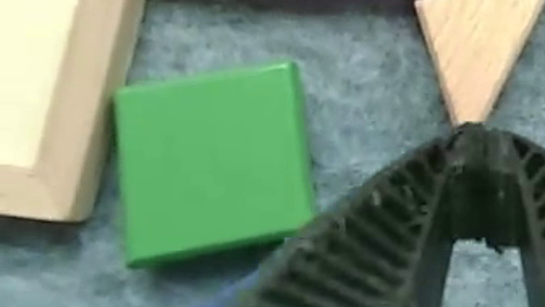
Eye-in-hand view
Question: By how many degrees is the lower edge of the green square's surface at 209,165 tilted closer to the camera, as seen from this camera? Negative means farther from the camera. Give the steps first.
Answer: Normal (right, down, forward): x=-0.24, y=-0.05, z=-0.97
Result: 2

